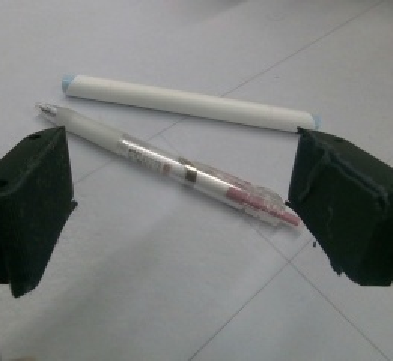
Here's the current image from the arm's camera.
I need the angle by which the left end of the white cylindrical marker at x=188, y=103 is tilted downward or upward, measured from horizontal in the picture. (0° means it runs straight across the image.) upward by 10°
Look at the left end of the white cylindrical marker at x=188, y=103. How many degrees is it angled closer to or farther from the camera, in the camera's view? closer to the camera by 1°
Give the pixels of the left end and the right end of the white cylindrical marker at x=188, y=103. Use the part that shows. x=62, y=82 and x=319, y=125
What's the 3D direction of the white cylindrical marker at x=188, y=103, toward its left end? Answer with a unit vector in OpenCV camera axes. (-0.98, -0.17, -0.08)
